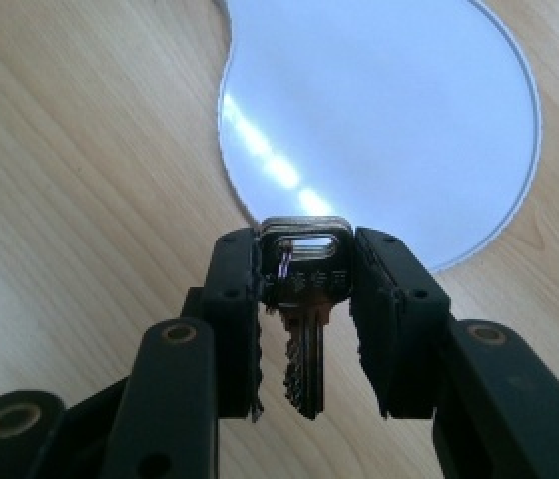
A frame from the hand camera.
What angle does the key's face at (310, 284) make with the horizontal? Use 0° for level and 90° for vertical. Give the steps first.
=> Normal (right, down, forward): [0.10, 0.02, -0.99]
Up: [0.05, -0.08, -1.00]
Result: 7 degrees
